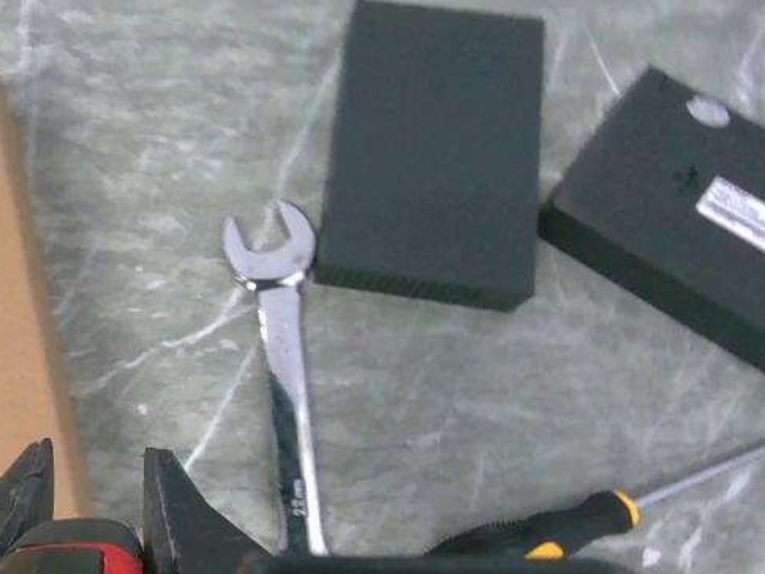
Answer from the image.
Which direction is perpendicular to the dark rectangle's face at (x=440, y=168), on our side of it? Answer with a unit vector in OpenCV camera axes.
(0.26, -0.38, -0.89)
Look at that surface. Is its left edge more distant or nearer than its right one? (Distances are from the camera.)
nearer
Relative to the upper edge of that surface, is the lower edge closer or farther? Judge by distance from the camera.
closer
